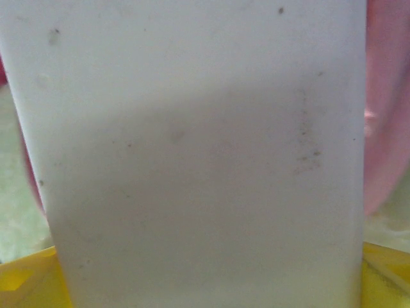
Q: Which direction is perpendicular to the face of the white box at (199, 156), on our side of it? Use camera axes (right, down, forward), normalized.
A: x=0.00, y=0.17, z=-0.99
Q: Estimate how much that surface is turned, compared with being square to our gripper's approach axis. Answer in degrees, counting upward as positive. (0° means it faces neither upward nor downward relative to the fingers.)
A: 15
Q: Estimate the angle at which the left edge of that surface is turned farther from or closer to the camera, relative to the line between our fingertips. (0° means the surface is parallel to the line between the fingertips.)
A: 1 degree closer
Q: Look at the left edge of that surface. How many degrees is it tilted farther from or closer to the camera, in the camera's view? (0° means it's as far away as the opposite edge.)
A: 1 degree farther
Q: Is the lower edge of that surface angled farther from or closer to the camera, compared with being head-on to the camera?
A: farther
